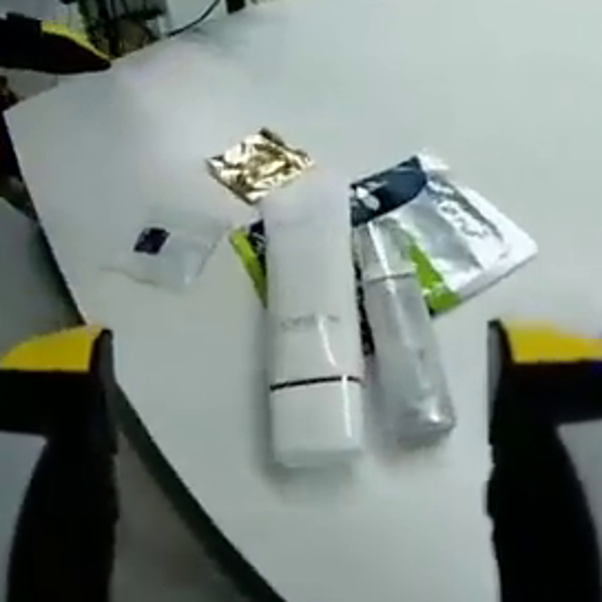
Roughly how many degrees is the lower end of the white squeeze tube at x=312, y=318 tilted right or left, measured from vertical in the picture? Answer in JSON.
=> {"direction": "right", "degrees": 4}
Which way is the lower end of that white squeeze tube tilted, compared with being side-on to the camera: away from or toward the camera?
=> Toward.
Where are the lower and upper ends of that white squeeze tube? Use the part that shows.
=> x=323, y=465 and x=302, y=170
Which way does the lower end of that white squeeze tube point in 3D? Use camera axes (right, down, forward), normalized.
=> (0.04, 0.77, -0.64)
